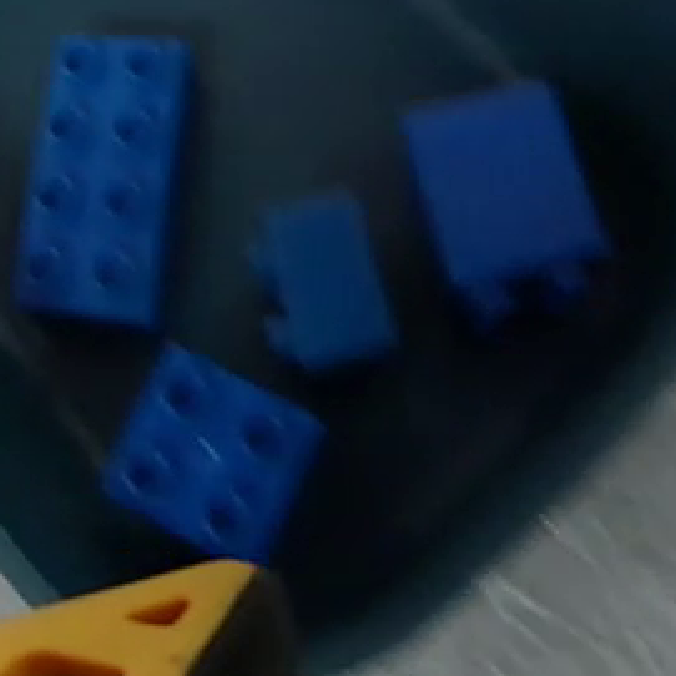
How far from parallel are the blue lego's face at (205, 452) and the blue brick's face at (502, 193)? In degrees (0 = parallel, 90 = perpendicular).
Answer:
3°
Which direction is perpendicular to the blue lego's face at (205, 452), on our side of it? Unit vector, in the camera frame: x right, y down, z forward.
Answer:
(-0.05, -0.23, -0.97)
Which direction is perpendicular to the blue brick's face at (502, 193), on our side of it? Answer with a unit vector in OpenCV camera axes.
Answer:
(-0.10, -0.22, -0.97)
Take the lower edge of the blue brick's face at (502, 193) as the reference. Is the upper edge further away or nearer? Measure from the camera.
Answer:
further away
